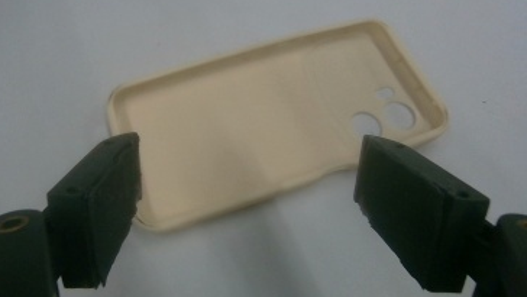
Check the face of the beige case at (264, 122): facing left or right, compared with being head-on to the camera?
Right.
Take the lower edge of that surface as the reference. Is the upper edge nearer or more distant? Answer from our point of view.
More distant.
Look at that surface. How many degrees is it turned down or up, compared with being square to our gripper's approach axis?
Up by 41°.
